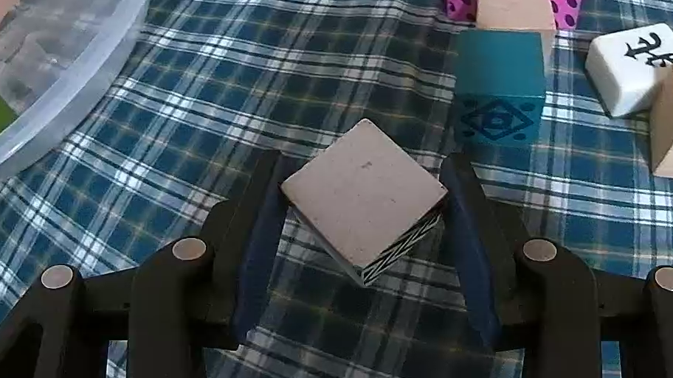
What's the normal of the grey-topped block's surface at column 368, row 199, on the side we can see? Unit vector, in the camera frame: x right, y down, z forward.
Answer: [-0.10, -0.28, -0.95]
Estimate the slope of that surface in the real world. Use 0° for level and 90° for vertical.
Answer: 13°
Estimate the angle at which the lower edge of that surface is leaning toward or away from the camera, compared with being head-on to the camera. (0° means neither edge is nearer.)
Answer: toward by 15°
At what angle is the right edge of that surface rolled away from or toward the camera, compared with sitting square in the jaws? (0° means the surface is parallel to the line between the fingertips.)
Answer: toward by 3°
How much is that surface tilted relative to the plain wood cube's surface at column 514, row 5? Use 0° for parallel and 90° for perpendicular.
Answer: 12°
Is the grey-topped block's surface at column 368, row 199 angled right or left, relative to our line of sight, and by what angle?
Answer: left by 2°
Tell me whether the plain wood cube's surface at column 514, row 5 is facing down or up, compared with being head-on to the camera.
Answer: up
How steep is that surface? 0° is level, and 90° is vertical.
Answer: 0°
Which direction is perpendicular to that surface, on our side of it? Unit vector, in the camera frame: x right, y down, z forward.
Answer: [-0.19, -0.46, -0.87]
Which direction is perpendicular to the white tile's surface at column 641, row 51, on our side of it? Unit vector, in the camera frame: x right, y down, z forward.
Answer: [-0.20, -0.45, -0.87]
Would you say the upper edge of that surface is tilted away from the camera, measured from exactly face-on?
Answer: yep
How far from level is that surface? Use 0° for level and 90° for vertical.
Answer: 1°
